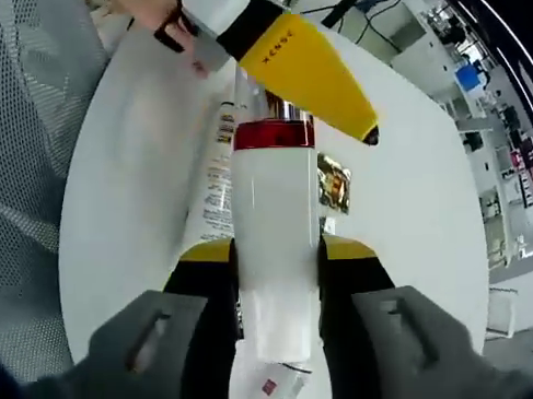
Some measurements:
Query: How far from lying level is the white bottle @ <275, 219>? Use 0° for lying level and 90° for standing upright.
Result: 17°
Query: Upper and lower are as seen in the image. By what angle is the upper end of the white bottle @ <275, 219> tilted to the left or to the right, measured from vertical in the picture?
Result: left by 2°
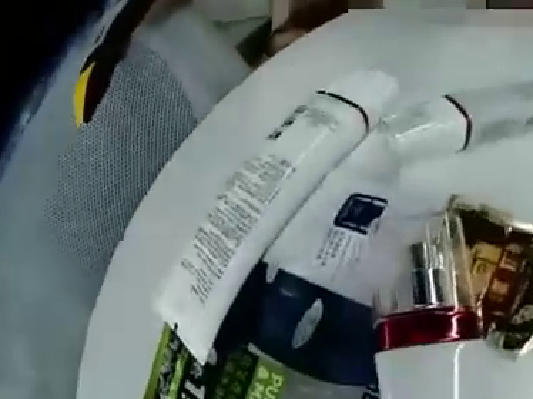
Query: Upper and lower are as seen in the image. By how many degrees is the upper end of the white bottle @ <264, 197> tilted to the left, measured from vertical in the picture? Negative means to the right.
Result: -37
